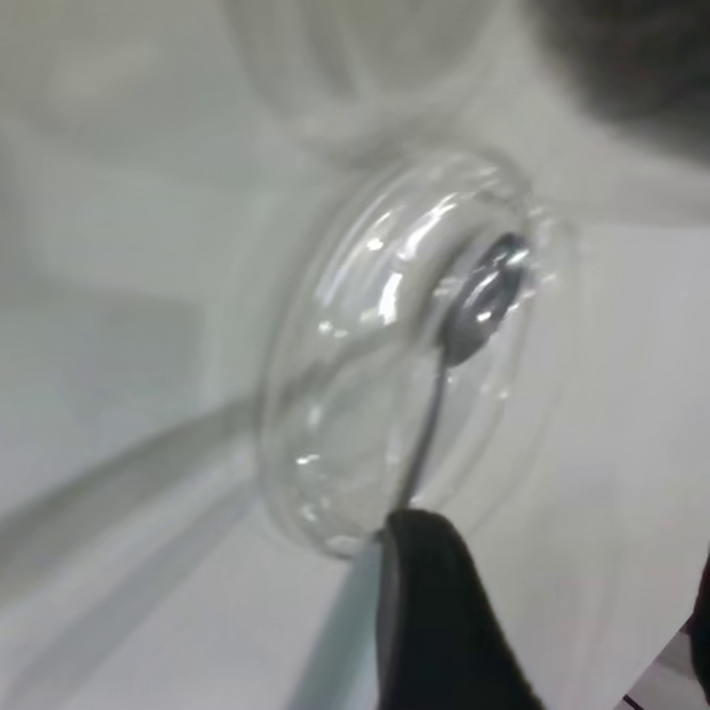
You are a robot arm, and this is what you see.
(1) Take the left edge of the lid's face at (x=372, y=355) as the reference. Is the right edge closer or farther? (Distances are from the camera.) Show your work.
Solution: Normal (right, down, forward): x=0.81, y=0.28, z=-0.52
Result: farther
